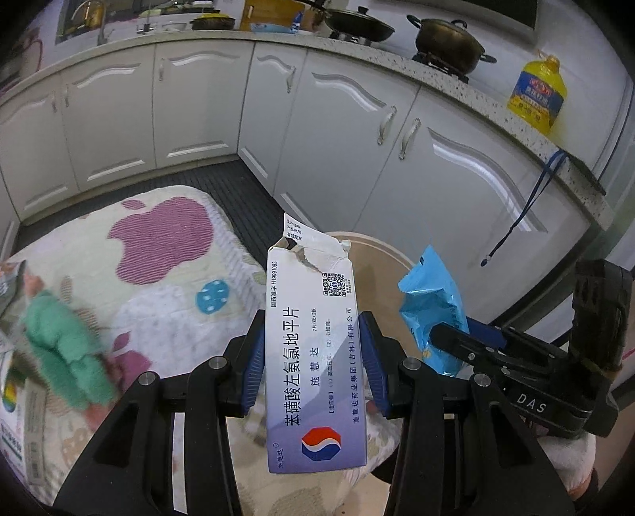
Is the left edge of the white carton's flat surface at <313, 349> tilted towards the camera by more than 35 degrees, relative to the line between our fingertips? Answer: no
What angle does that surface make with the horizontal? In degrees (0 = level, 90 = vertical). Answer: 12 degrees
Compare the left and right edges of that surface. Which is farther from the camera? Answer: right
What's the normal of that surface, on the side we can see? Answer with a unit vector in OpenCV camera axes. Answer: x=0.26, y=-0.46, z=-0.85
